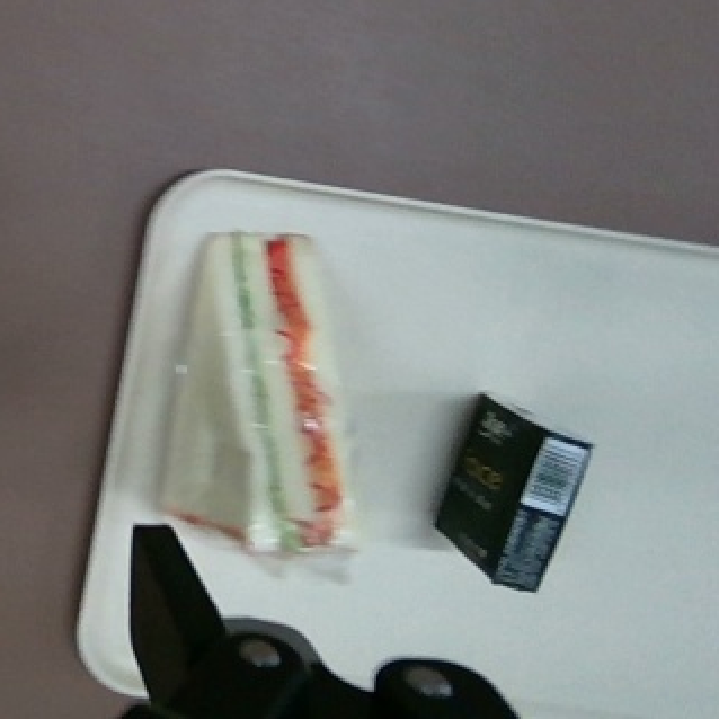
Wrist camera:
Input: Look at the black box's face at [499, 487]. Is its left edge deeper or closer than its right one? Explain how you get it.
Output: Normal (right, down, forward): x=-0.84, y=-0.25, z=-0.47
Result: Deeper.
